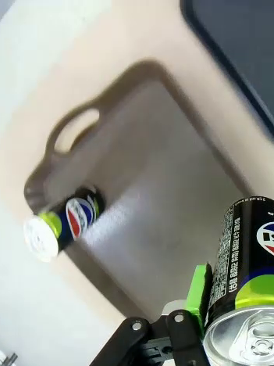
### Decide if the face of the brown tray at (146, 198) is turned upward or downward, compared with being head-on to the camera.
down

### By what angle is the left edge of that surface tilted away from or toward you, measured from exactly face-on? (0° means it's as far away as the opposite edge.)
away by 20°

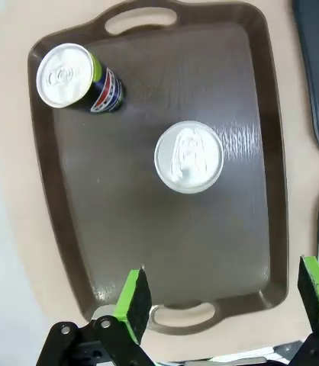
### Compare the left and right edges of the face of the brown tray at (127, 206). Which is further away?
left

